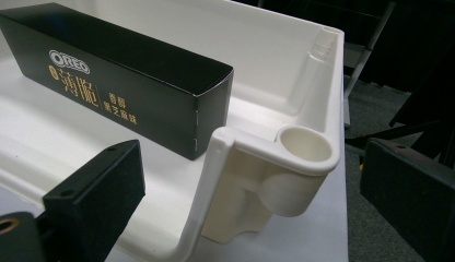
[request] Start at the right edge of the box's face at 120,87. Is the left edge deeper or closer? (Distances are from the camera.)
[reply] deeper
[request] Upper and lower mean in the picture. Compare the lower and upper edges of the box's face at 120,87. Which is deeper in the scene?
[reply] lower
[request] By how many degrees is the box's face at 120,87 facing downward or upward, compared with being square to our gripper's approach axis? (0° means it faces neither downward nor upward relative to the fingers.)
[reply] 19 deg down
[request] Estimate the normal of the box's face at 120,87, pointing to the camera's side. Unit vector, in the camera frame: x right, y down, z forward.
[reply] [-0.47, 0.53, -0.71]
